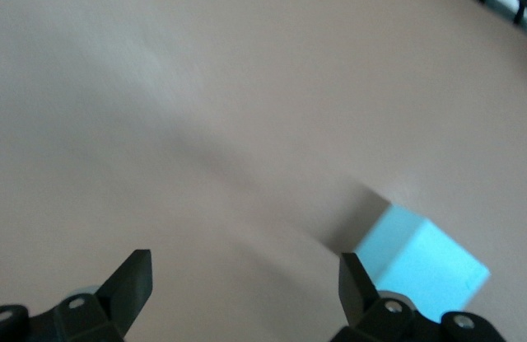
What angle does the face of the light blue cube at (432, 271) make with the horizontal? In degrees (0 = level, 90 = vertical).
4°
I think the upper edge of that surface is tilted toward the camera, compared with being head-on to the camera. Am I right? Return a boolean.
True
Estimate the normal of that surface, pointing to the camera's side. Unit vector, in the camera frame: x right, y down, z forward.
(-0.01, 0.15, -0.99)
